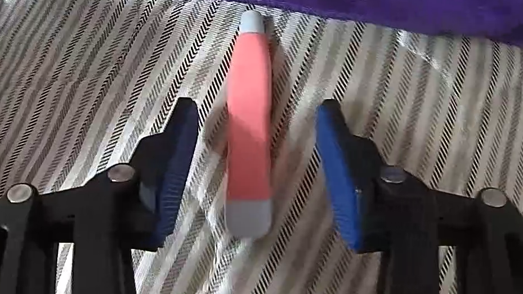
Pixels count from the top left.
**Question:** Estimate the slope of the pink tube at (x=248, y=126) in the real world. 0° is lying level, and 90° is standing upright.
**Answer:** 0 degrees.

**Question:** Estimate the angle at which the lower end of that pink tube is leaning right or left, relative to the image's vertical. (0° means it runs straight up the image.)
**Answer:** 1 degree left.

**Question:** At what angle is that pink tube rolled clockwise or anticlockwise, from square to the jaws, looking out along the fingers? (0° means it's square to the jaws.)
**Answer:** 1 degree clockwise.

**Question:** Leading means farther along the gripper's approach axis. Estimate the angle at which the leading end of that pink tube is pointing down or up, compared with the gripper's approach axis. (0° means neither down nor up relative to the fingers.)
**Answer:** 47 degrees up.

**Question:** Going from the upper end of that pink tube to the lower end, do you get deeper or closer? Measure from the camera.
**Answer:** Closer.

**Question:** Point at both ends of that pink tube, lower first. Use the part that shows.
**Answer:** (x=246, y=240) and (x=251, y=10)

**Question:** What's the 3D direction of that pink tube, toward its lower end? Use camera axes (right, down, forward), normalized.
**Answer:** (-0.01, 0.99, -0.13)

